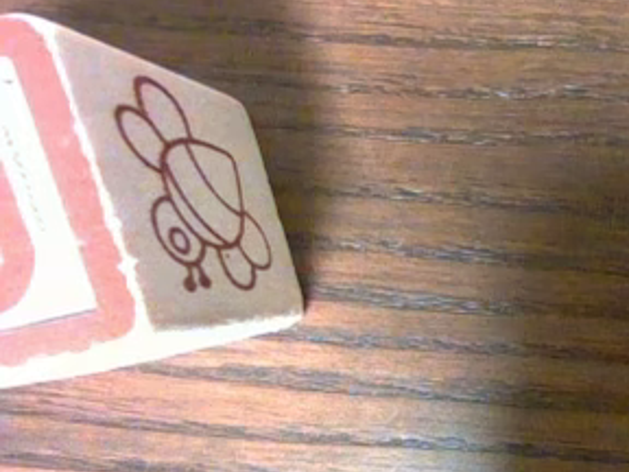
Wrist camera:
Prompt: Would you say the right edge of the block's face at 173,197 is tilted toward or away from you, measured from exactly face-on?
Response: Away.

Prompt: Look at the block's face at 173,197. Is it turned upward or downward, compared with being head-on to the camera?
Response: Up.

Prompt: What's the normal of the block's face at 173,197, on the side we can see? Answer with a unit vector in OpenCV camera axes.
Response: x=0.87, y=-0.25, z=-0.42

